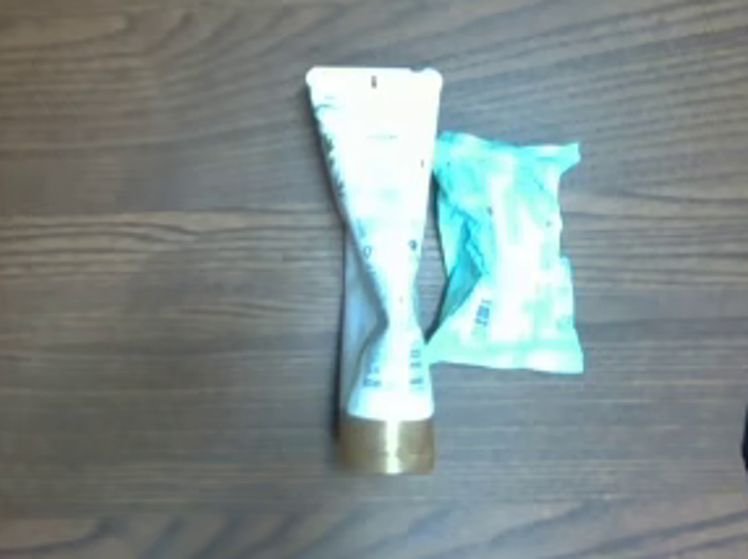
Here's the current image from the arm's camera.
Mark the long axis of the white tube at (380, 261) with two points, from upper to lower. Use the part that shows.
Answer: (373, 67) and (388, 471)
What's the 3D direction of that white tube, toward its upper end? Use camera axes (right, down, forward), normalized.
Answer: (-0.02, -0.99, 0.12)
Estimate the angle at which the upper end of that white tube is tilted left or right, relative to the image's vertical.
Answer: 2° left.
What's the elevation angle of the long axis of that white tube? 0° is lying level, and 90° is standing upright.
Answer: 4°.
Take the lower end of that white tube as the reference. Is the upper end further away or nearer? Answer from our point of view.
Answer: Further away.
